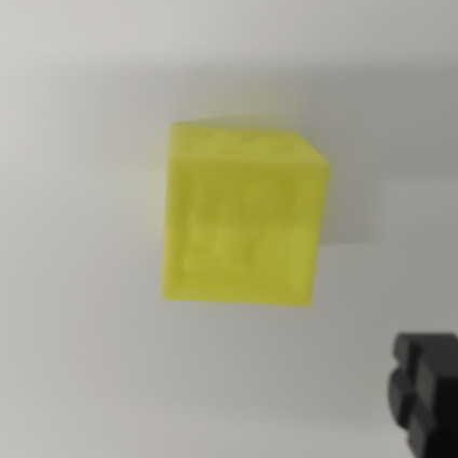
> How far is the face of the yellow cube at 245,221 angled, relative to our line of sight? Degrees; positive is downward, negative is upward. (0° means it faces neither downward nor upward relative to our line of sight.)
17
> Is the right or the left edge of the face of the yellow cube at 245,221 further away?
the right edge
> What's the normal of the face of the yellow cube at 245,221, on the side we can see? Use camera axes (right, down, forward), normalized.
x=0.11, y=0.30, z=-0.95
